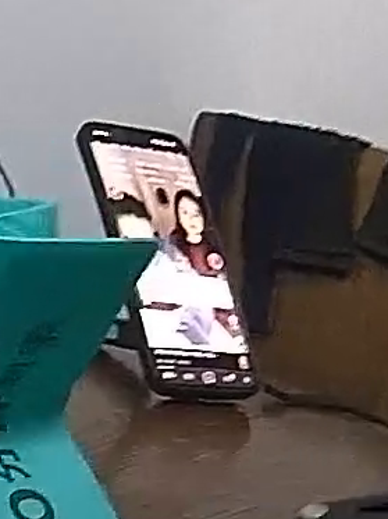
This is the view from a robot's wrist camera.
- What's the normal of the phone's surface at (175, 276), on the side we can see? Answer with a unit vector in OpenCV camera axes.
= [0.54, -0.46, -0.71]
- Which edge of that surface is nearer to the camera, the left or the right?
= left
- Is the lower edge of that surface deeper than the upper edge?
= no
